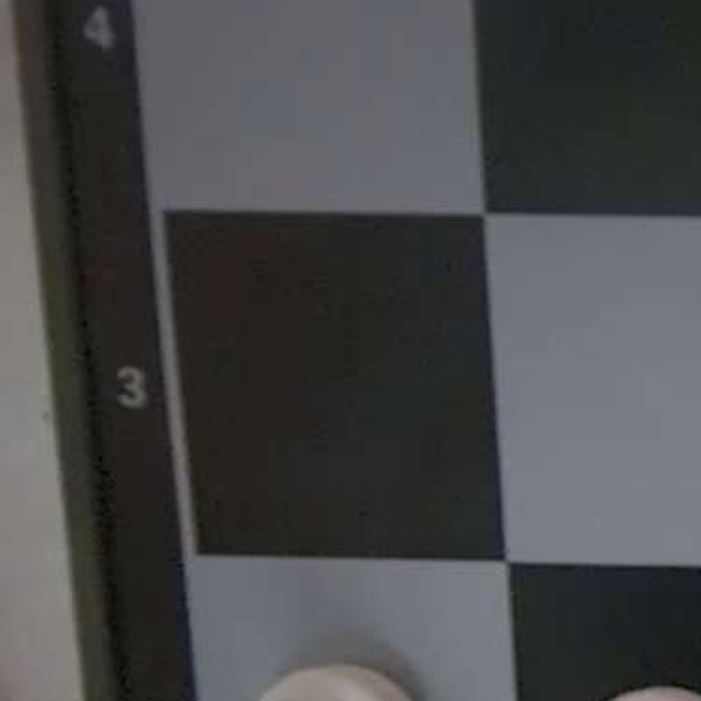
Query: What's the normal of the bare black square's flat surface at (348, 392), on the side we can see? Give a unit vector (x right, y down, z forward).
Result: [-0.60, 0.01, -0.80]
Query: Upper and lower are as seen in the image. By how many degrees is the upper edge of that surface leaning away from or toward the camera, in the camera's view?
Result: 2 degrees toward
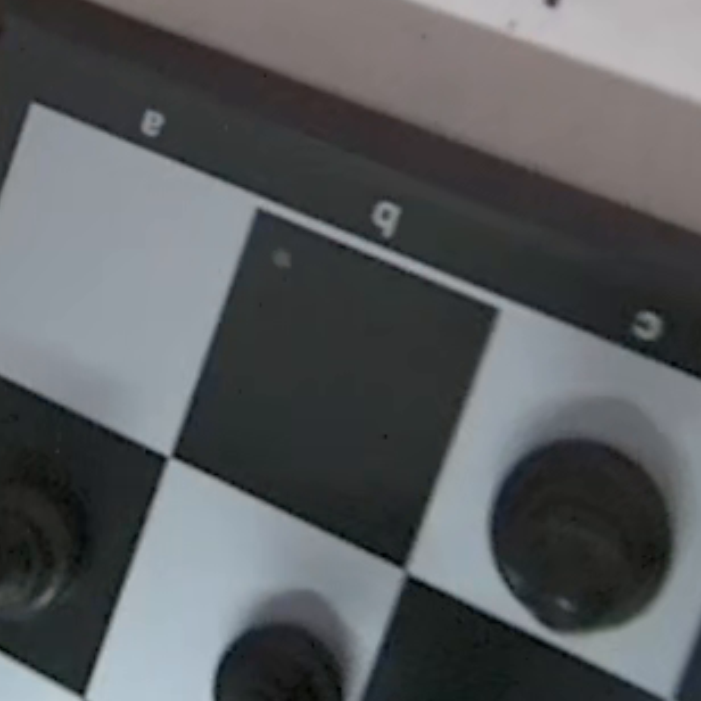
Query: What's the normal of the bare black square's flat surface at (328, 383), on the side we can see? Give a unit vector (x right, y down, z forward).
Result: [-0.19, 0.07, -0.98]
